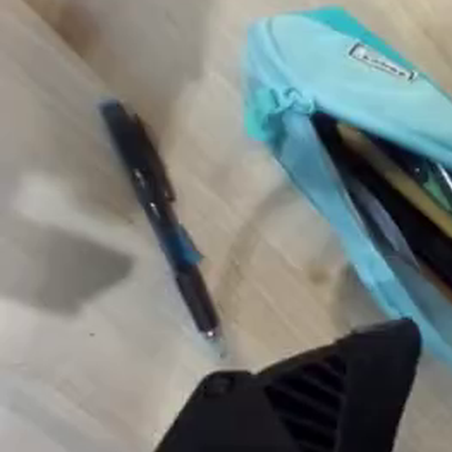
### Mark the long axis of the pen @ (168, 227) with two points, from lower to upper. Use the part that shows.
(215, 343) and (116, 100)

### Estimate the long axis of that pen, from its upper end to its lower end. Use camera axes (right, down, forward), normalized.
x=0.31, y=0.95, z=0.03

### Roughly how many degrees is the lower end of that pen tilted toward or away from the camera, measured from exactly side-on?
1 degree away

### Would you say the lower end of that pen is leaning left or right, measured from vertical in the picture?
Right

